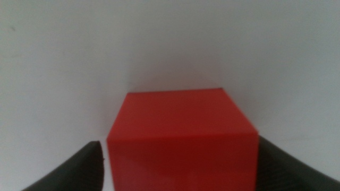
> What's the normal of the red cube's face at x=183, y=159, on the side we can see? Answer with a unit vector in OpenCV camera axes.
(0.11, 0.26, -0.96)
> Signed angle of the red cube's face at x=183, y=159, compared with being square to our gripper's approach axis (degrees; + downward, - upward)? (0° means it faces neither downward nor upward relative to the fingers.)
-5
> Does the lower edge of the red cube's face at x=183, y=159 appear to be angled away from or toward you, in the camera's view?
away from me
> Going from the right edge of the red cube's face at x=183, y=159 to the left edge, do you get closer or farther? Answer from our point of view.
closer
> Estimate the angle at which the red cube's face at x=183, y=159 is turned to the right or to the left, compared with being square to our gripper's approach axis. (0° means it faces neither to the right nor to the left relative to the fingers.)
to the right by 6°
